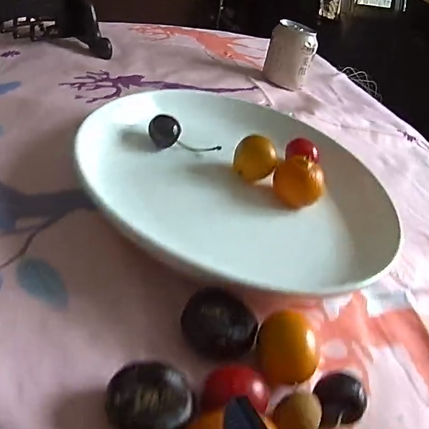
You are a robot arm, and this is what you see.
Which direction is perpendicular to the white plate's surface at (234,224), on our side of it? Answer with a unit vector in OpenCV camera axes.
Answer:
[0.25, -0.77, -0.59]
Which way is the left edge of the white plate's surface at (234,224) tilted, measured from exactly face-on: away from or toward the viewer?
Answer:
Toward
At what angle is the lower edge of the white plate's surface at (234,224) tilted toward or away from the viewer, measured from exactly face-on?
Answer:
51 deg toward
